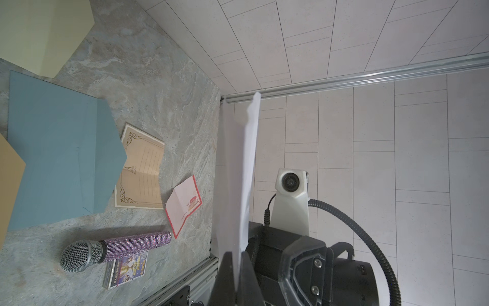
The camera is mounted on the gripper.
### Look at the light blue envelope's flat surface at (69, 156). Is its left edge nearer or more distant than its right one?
nearer

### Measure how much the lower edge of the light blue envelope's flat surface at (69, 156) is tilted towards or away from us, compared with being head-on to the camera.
1 degree away from us

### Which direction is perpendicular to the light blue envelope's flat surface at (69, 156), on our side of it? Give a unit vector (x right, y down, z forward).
x=0.93, y=0.02, z=-0.37

